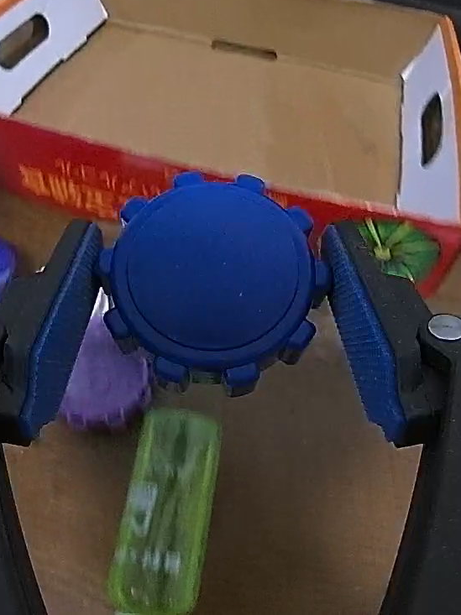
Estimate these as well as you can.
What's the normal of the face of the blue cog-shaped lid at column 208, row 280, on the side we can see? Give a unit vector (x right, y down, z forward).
(0.05, -0.23, -0.97)
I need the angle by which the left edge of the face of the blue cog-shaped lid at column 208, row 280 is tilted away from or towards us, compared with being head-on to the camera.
Towards us by 1 degree
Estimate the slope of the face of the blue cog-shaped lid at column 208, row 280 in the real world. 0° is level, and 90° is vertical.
18 degrees
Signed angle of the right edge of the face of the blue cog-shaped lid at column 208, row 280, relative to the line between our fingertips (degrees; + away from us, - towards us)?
1
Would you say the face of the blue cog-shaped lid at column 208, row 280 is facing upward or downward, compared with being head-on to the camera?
Upward
